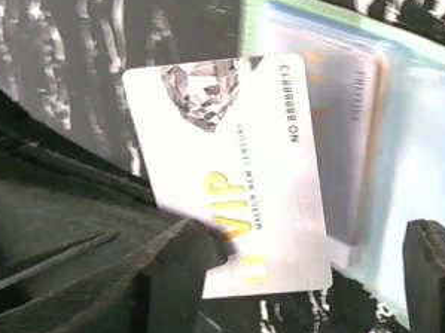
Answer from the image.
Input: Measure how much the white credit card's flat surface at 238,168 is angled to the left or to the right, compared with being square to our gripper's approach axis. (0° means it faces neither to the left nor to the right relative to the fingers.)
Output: 2 degrees left
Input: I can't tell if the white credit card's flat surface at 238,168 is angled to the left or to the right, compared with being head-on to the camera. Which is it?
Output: left
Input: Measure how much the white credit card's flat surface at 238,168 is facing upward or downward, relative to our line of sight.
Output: 24 degrees down
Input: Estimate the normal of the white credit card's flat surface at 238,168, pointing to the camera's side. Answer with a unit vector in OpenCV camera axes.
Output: (-0.19, 0.40, -0.90)
